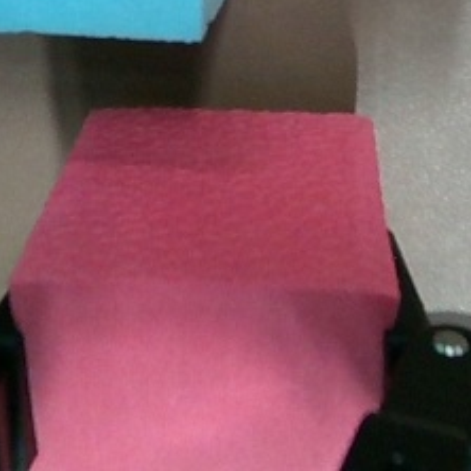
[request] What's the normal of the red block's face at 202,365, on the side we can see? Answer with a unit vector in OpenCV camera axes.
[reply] (-0.06, 0.47, -0.88)
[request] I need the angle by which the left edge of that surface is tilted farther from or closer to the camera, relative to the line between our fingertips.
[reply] 2° farther.
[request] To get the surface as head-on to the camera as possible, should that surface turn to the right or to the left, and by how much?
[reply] Turn it 6° right.
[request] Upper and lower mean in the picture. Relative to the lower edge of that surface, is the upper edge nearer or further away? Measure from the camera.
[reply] Nearer.
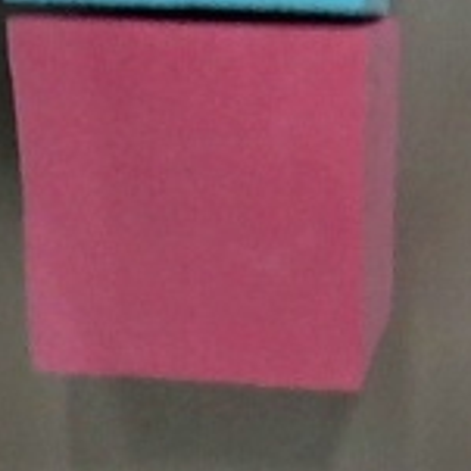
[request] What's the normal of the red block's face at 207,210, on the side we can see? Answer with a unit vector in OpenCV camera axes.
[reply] (-0.19, 0.18, -0.96)
